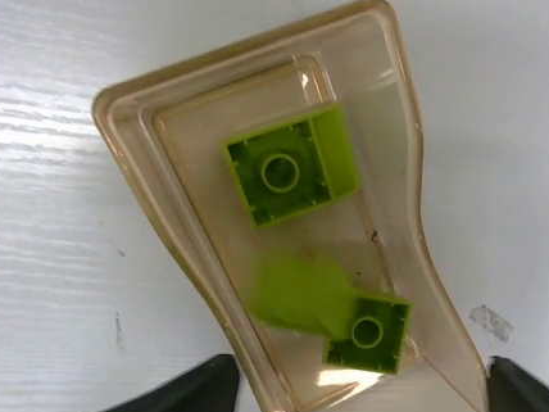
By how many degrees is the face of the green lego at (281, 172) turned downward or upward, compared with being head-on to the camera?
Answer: 7 degrees down
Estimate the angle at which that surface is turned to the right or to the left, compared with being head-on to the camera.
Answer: 9 degrees right
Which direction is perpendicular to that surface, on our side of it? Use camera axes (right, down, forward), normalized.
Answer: x=0.15, y=0.18, z=-0.97
